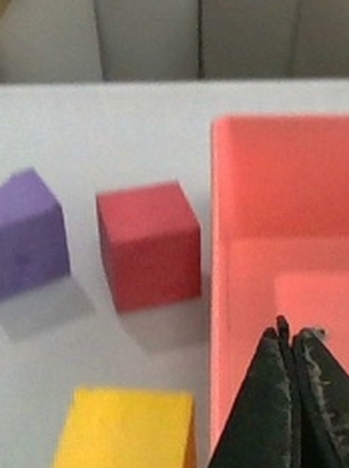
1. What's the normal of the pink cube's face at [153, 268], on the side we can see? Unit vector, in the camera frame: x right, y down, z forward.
(0.22, 0.60, -0.77)
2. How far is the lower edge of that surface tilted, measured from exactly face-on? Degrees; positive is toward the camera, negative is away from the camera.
-40
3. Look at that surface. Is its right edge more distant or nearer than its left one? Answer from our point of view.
more distant
